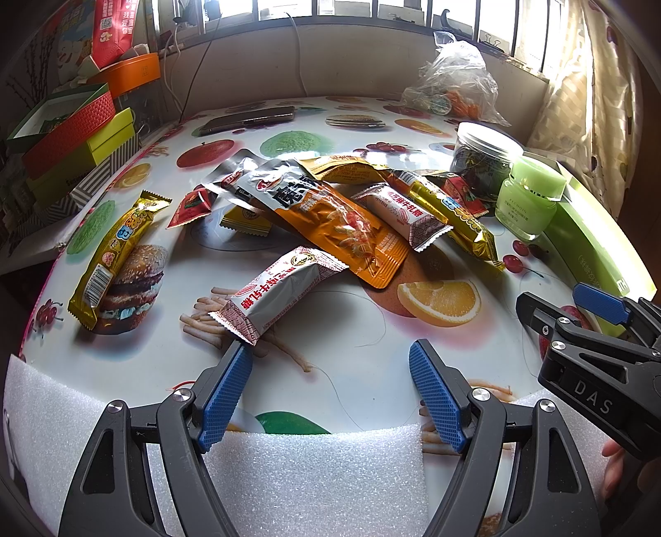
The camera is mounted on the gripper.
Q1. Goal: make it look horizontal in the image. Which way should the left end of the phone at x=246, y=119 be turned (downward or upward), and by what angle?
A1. turn it up by 10°

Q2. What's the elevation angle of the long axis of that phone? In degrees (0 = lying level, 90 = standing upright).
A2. 1°

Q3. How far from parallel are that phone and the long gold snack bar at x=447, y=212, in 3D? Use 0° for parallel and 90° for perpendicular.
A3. 65°

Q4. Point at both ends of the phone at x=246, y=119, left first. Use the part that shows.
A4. x=199, y=129 and x=295, y=113

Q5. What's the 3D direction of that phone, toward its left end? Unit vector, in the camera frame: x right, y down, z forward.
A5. [-1.00, 0.06, -0.04]

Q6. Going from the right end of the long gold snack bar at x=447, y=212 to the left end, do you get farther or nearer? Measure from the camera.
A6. farther

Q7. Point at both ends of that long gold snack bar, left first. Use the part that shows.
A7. x=385, y=164 and x=505, y=265

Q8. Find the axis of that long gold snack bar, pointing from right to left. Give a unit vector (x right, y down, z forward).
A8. [-0.48, -0.68, 0.55]

